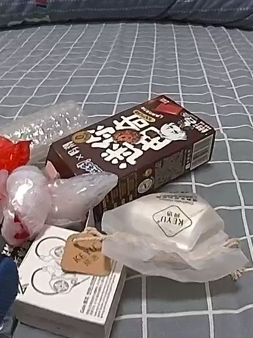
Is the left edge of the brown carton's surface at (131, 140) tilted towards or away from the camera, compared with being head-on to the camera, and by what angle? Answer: away by 5 deg
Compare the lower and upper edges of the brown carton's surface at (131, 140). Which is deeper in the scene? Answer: upper
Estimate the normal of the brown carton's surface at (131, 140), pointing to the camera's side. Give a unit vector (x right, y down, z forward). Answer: (-0.06, -0.73, -0.68)
